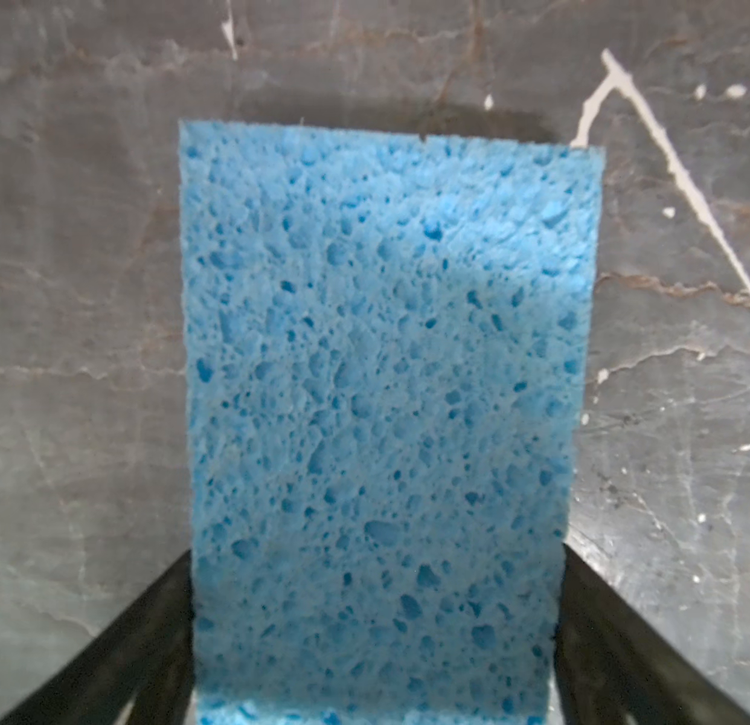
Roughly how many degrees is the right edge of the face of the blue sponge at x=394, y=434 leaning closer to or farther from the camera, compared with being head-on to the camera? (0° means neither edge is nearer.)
3 deg farther from the camera.
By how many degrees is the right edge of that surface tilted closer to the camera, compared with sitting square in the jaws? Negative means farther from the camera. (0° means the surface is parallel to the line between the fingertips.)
1
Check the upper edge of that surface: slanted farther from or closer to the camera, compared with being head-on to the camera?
Closer to the camera.
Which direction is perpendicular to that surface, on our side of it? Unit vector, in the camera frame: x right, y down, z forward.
(0.00, 0.13, -0.99)
